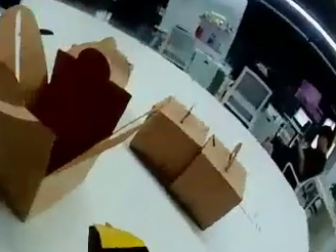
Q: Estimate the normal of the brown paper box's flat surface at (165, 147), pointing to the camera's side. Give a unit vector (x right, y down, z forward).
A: [-0.34, 0.22, -0.91]
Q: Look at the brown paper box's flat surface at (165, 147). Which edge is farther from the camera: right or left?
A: left
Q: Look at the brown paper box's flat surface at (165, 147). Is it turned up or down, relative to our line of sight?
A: down
